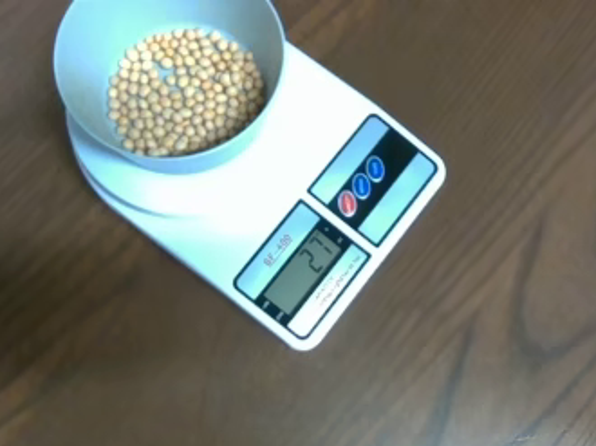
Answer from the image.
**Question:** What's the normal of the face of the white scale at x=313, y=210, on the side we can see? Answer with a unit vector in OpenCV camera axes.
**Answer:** [0.09, -0.28, -0.95]

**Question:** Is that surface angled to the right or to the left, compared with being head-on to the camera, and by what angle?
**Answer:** 7 degrees right

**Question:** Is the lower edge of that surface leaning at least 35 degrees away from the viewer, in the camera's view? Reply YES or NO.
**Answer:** NO

